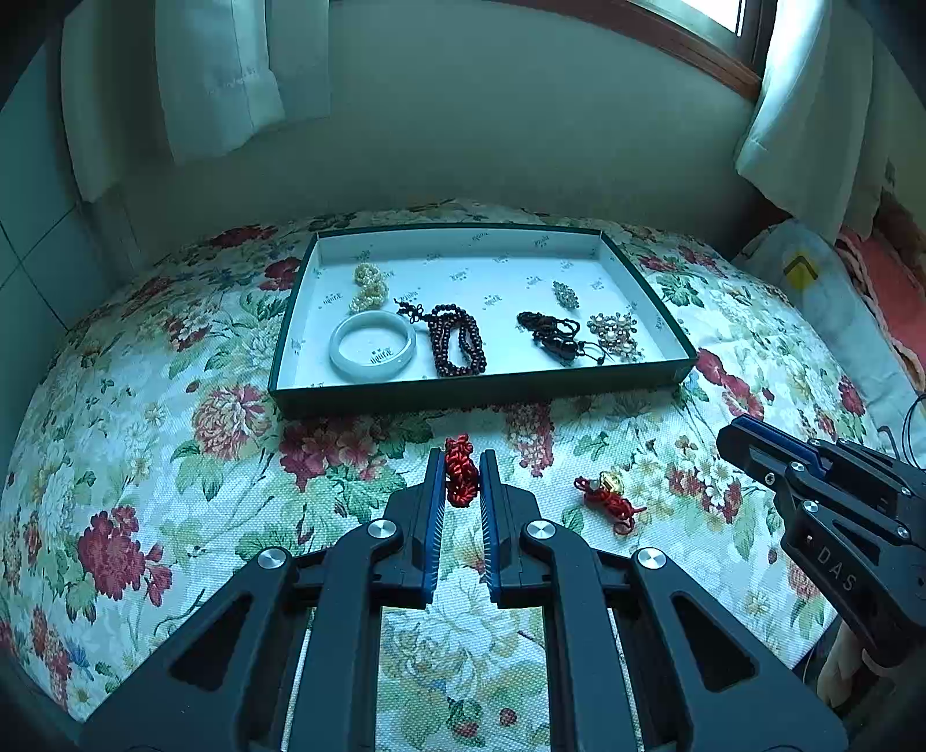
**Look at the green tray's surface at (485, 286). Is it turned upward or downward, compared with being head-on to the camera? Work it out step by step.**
Normal (right, down, forward): [0.07, -0.63, -0.77]
Result: up

